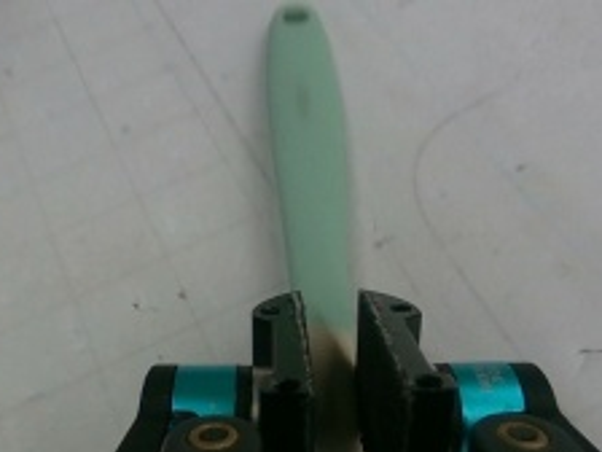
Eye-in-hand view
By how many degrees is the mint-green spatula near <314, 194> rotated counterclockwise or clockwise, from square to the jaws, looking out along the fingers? Counterclockwise by 5 degrees
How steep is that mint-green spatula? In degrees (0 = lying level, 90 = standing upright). 1 degree
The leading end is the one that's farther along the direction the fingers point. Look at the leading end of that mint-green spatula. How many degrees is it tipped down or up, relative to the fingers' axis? Up by 46 degrees
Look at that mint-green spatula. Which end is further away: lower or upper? The upper end
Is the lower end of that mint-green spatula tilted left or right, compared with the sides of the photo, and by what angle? Right by 7 degrees
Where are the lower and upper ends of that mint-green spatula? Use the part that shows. <334, 364> and <290, 4>
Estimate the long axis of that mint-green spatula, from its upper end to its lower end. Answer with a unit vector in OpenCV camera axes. (0.09, 0.81, -0.57)
